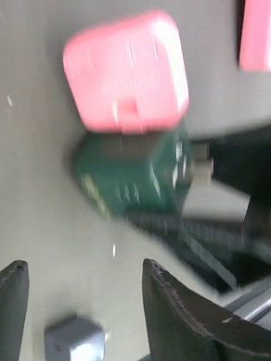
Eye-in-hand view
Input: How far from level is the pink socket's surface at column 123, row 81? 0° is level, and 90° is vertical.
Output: 78°
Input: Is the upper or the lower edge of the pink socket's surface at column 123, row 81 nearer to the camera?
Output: Upper
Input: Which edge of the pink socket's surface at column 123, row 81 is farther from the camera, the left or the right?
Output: Left
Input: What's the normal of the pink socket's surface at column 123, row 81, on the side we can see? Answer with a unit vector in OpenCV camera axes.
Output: (-0.37, 0.59, -0.72)
